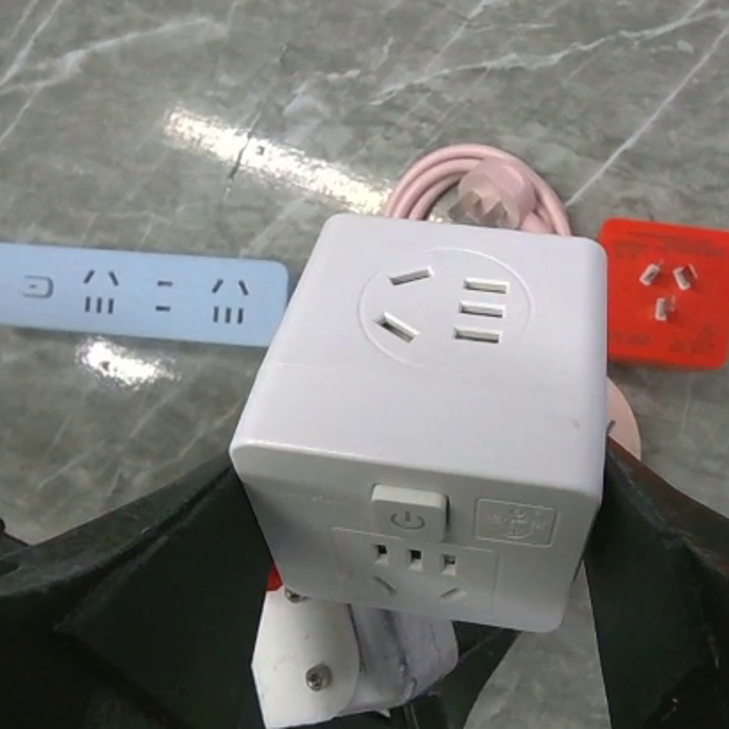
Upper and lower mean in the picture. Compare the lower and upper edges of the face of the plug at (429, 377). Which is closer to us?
Lower.
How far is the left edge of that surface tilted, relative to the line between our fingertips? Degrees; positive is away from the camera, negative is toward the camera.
0
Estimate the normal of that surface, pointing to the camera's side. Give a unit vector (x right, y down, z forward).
[-0.10, -0.64, -0.76]
